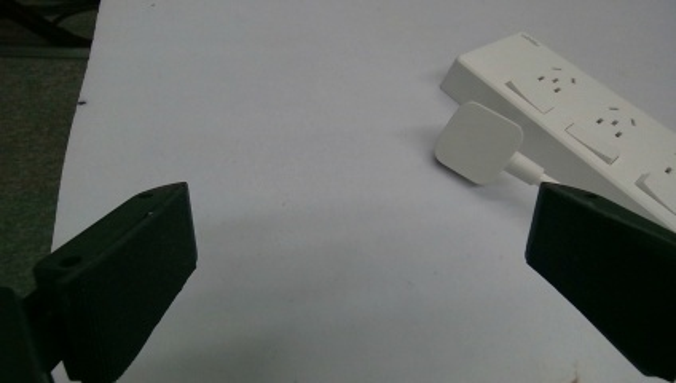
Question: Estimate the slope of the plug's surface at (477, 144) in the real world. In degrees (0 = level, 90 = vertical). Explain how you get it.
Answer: Normal (right, down, forward): (-0.42, 0.30, -0.86)
Up: (0.20, -0.56, -0.81)
Result: 63 degrees.

